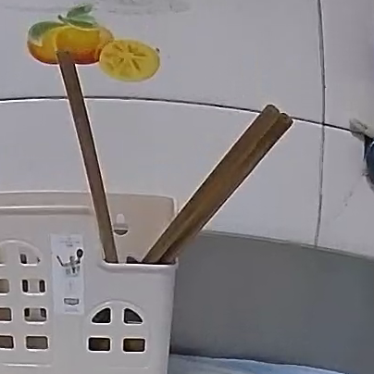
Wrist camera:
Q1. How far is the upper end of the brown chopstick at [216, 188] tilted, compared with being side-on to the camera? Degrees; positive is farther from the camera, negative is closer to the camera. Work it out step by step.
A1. Ends: upper [282, 111]; lower [150, 266]
Axis, lower to upper (right, down, forward): [0.56, -0.72, -0.42]
Result: -24

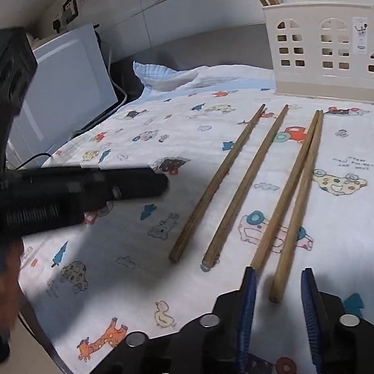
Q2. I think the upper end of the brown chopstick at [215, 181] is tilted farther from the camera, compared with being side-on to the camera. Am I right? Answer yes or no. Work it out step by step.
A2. Ends: upper [265, 104]; lower [172, 261]
Axis, lower to upper (right, down, forward): [0.45, -0.67, 0.59]
Result: Yes.

